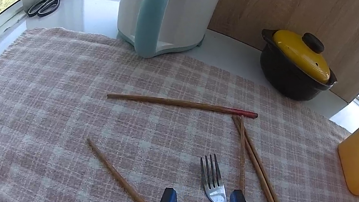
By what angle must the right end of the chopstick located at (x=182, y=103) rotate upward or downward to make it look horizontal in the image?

turn it 8° upward

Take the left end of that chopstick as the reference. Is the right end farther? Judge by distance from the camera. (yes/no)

yes

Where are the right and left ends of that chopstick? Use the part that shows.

(x=257, y=115) and (x=106, y=95)

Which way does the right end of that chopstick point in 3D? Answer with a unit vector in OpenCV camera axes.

(0.97, 0.14, 0.17)

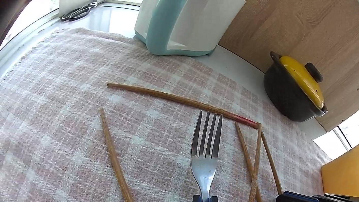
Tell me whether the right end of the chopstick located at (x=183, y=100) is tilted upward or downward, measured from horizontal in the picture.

downward

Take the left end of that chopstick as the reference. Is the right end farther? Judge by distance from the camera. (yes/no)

yes

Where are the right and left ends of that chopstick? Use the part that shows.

(x=258, y=126) and (x=107, y=84)

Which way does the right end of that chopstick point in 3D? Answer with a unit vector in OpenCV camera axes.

(0.95, 0.28, 0.14)

